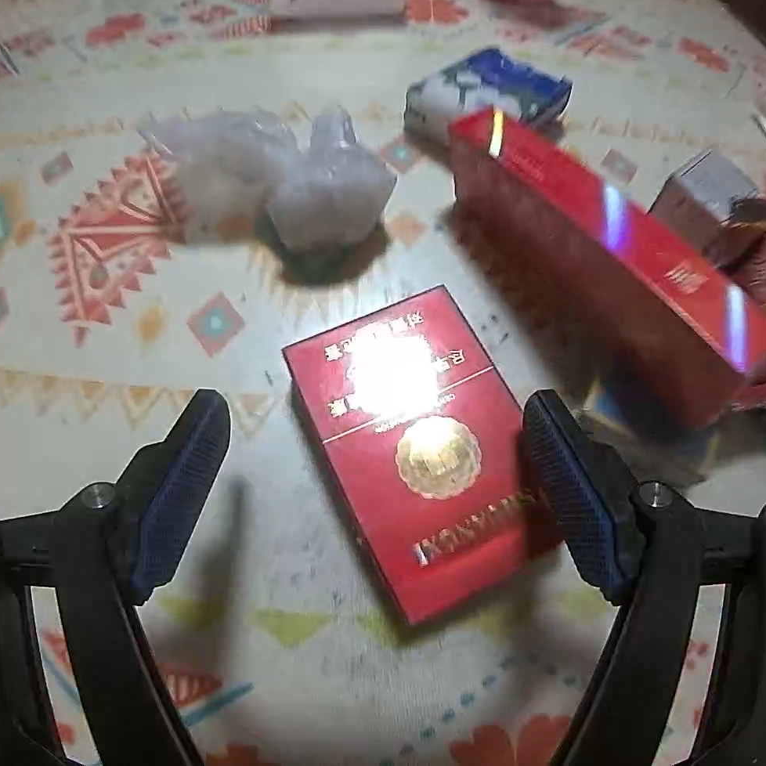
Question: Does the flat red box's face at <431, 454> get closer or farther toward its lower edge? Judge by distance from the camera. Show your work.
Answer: Normal (right, down, forward): [0.01, -0.36, -0.93]
Result: Closer

